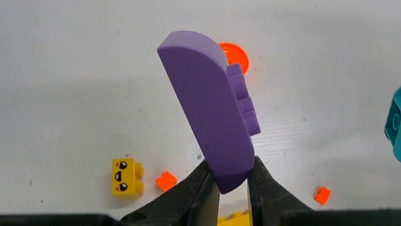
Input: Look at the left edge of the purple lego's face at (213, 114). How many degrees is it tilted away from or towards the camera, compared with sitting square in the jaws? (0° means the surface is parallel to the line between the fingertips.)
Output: 0 degrees
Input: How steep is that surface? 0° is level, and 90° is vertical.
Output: 46 degrees
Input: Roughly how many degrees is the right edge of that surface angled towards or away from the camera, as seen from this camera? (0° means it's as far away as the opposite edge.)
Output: towards the camera by 5 degrees
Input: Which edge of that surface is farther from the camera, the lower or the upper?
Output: the lower edge
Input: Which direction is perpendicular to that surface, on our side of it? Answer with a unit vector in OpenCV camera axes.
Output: x=-0.13, y=0.36, z=-0.92
